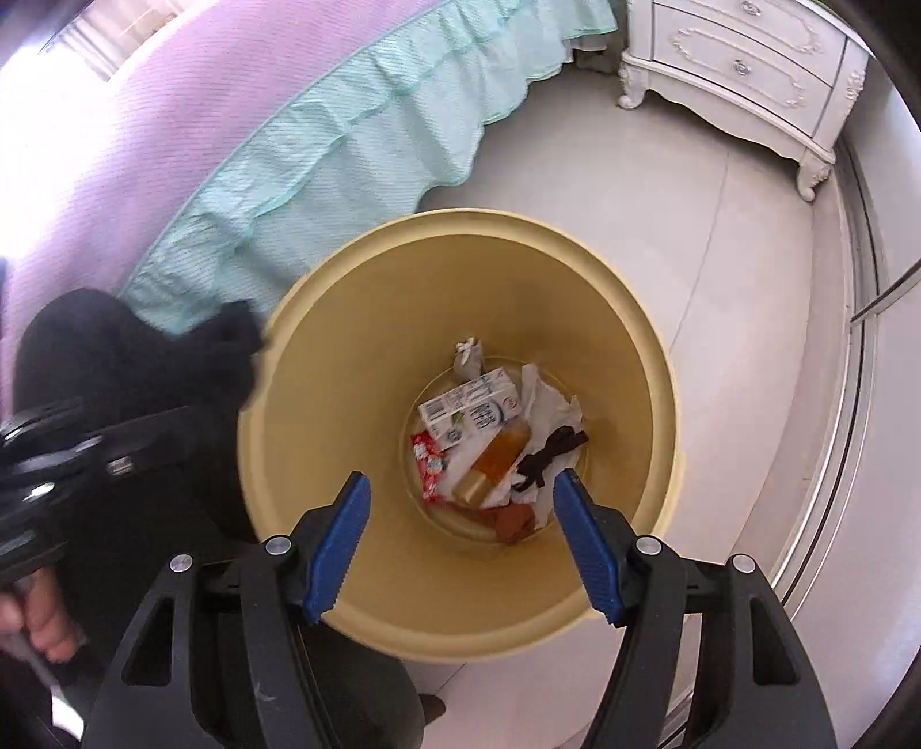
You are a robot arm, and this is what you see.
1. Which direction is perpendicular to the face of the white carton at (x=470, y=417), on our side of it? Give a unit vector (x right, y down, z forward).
[0.11, 0.09, -0.99]
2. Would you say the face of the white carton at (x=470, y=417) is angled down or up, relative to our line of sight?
Down.
